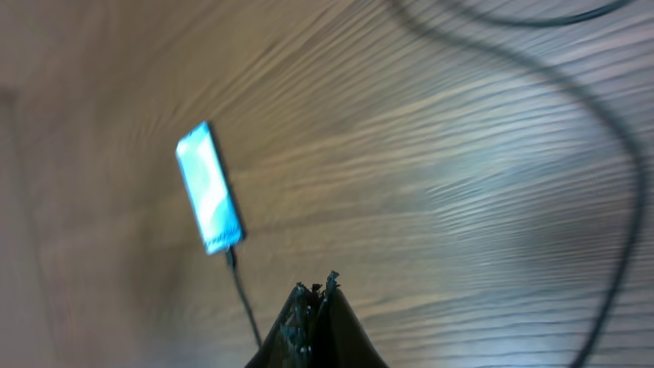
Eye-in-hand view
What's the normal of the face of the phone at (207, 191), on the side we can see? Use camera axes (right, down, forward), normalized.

(-0.55, 0.09, -0.83)

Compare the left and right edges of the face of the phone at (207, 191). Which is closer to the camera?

The right edge.

